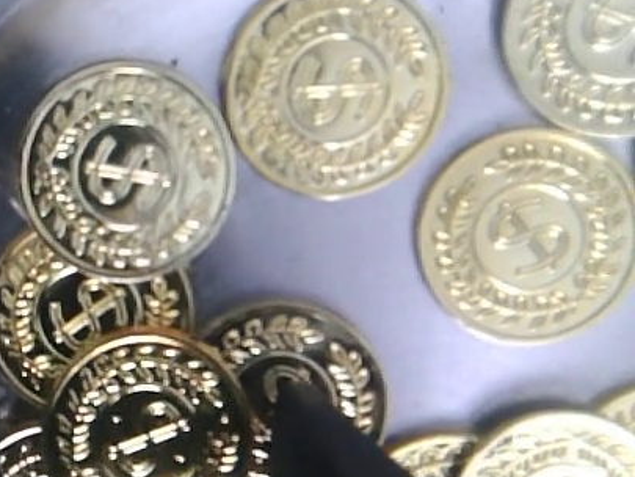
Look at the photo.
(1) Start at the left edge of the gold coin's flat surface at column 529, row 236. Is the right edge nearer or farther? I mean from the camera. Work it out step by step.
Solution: Normal (right, down, forward): x=0.17, y=0.13, z=-0.98
Result: Farther.
